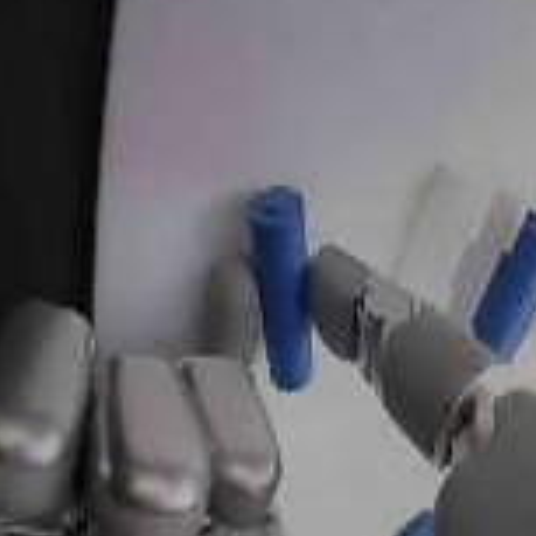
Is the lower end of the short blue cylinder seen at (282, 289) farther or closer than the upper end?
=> farther
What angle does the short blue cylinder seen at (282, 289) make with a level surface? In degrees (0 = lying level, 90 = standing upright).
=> 2 degrees
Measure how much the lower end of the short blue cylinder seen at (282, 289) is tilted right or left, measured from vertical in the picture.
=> 6 degrees right
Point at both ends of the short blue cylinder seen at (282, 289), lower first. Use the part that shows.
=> (292, 390) and (272, 187)
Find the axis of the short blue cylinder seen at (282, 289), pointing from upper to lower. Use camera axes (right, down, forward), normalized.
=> x=0.12, y=0.79, z=0.60
